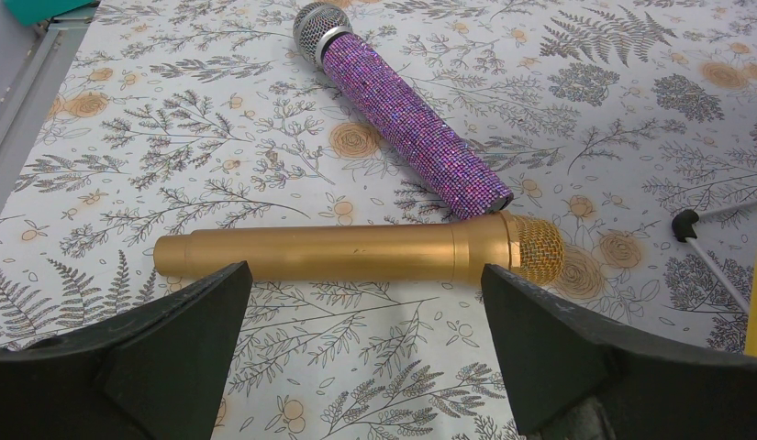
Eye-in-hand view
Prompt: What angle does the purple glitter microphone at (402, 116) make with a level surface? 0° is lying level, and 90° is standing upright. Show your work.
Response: Ends: lower (495, 215); upper (301, 9)
Axis, upper to lower (right, down, forward): [0.57, 0.73, -0.38]
Up: [0.05, -0.54, -0.84]
Result: 2 deg.

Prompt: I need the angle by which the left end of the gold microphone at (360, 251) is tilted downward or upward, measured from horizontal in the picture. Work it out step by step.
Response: Ends: left (153, 255); right (563, 248)
Result: 1 deg downward.

